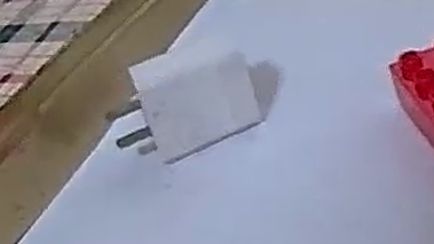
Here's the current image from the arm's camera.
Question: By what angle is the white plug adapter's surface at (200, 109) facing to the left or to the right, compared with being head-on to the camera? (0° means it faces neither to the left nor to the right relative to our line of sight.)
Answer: Right by 16 degrees

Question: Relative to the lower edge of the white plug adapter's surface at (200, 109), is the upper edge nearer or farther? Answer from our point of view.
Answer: Nearer

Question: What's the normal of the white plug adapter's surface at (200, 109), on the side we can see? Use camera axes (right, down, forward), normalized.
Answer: (0.27, 0.39, -0.88)

